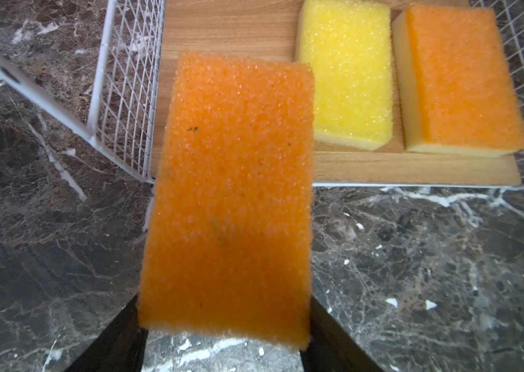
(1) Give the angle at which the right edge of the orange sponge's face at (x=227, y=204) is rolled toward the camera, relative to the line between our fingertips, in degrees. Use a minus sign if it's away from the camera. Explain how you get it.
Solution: Normal (right, down, forward): (0.19, -0.25, -0.95)
Line between the fingertips: (0.98, -0.01, 0.21)
Result: 0
